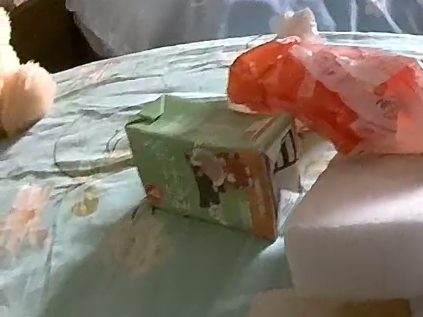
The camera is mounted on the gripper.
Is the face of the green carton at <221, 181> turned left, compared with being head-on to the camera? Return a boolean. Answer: True
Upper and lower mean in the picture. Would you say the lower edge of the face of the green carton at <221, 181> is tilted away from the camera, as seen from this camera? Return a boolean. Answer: True
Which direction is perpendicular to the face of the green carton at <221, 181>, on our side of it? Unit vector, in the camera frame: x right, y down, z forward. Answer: [-0.58, 0.48, -0.66]
